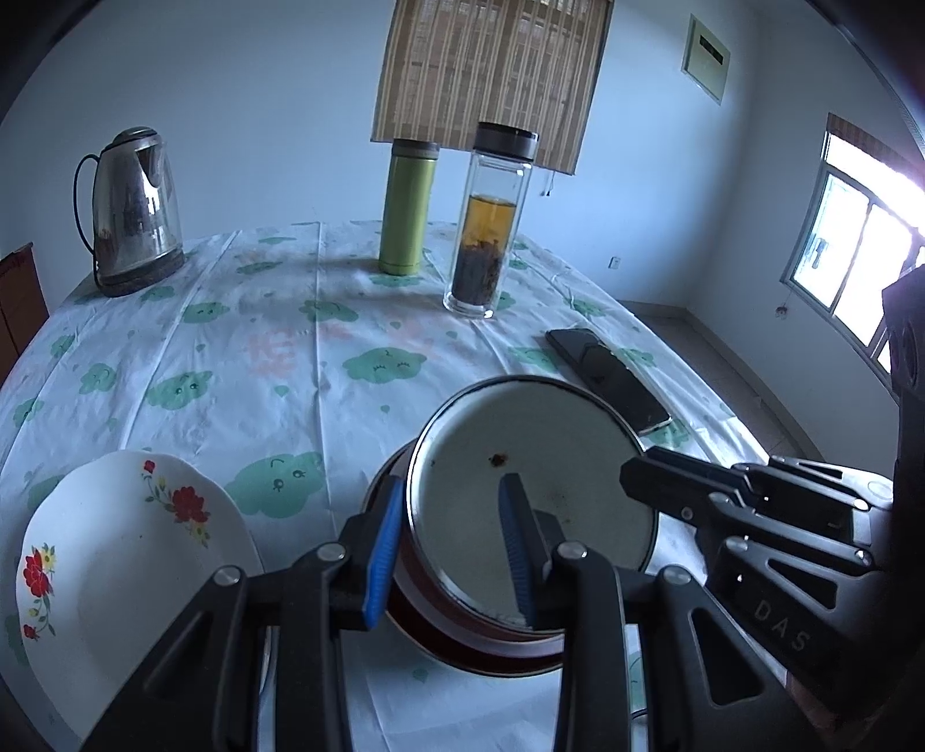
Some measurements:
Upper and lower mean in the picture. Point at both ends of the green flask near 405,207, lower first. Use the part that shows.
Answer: 395,275 and 417,140
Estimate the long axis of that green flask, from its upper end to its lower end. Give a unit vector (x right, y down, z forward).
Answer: x=-0.21, y=0.77, z=0.60
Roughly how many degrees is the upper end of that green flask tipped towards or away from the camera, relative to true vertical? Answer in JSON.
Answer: {"direction": "away", "degrees": 1}
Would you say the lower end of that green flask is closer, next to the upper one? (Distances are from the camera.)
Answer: no
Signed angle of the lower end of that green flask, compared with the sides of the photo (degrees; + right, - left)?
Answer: -9
